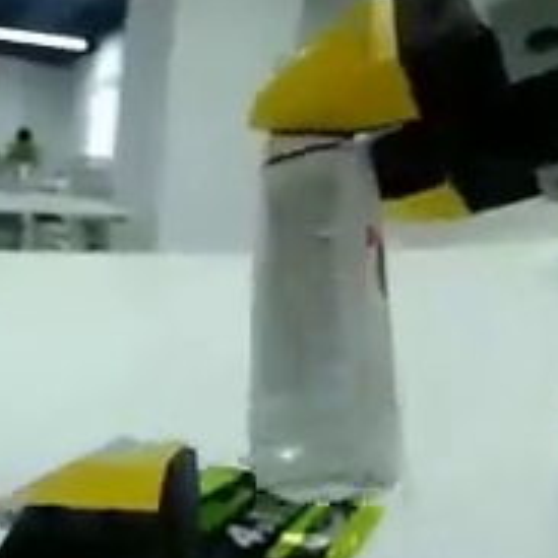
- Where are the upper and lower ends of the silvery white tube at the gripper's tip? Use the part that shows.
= (313, 141) and (329, 495)
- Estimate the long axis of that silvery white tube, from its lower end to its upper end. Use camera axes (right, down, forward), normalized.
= (-0.01, -0.92, 0.39)
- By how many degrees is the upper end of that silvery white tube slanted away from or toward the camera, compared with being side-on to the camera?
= Away by 21°
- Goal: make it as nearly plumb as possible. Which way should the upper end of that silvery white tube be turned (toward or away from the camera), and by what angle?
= Turn it toward the camera by 32°
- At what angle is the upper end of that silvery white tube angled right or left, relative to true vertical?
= Left by 5°
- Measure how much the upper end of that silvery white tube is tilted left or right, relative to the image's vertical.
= Left by 3°
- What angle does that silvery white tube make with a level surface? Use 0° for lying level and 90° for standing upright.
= 58°
